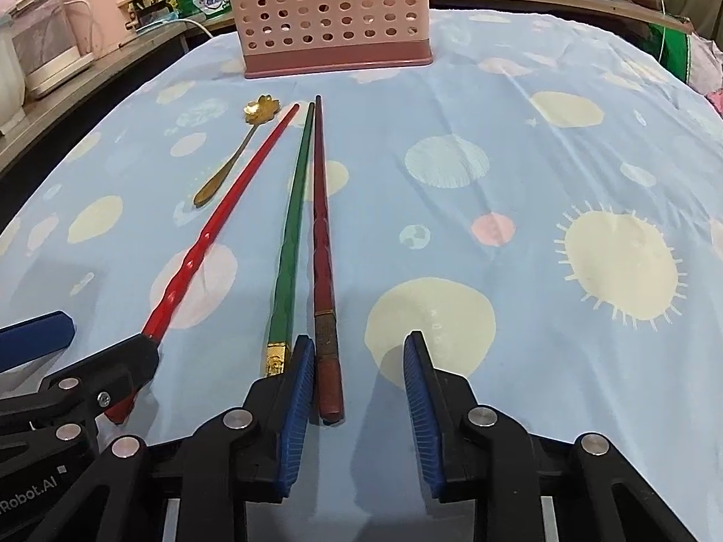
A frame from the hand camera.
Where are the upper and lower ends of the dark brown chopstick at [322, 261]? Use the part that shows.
[318, 96] and [331, 425]
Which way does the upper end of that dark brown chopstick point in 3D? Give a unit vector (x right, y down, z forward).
(-0.10, -0.75, 0.66)
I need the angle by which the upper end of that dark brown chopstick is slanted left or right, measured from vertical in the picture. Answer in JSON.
{"direction": "left", "degrees": 2}
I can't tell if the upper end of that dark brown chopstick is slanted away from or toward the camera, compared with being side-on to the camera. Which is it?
away
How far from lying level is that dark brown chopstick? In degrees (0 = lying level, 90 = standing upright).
1 degree
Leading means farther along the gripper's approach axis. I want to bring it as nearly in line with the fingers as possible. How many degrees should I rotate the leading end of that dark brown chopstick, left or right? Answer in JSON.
{"turn": "right", "degrees": 7}
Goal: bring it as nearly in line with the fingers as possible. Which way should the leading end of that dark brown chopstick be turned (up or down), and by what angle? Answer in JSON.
{"turn": "down", "degrees": 31}
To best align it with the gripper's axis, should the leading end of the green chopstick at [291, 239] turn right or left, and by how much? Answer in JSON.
{"turn": "right", "degrees": 3}
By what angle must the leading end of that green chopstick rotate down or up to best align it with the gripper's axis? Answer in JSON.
{"turn": "down", "degrees": 31}
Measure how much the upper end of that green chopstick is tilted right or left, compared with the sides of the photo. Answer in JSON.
{"direction": "right", "degrees": 7}
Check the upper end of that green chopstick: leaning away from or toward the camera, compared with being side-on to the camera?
away
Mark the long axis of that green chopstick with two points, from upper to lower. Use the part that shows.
[311, 103] and [277, 376]
